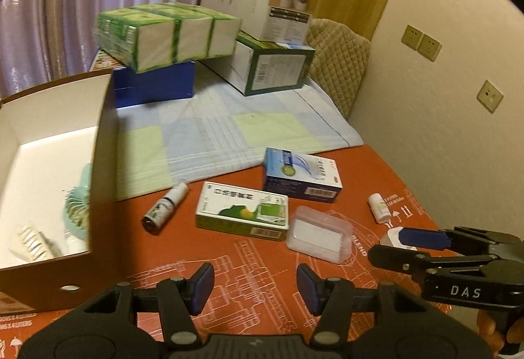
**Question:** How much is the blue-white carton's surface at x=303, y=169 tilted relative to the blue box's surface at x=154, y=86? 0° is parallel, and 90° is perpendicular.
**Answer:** 89 degrees

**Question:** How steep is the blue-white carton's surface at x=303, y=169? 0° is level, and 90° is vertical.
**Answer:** 2 degrees

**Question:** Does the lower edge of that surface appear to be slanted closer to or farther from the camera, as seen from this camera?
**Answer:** closer

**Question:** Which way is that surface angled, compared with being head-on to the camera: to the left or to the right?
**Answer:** right

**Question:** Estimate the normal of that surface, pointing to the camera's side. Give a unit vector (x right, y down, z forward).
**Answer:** [0.20, -0.67, -0.71]

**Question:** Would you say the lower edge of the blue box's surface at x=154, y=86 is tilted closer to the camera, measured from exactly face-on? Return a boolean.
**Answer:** false

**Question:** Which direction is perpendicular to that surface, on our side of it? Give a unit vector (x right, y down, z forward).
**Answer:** [0.40, 0.73, -0.55]

